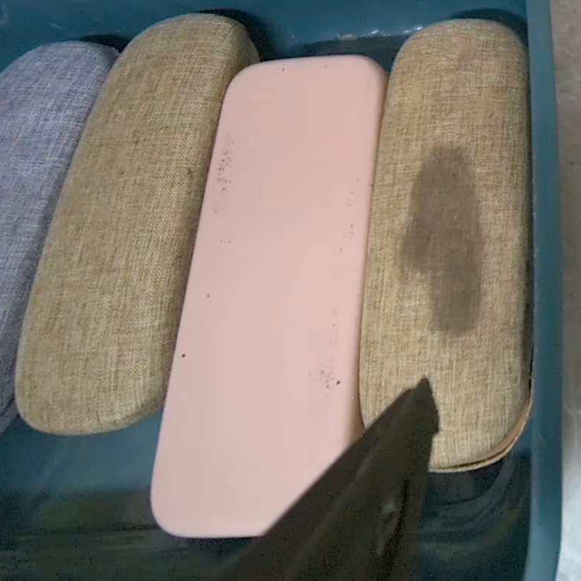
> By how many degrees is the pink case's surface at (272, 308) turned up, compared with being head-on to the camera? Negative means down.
4
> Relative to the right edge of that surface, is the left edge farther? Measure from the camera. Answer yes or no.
Yes
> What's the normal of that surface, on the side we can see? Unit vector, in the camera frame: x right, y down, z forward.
(-0.57, -0.08, -0.82)
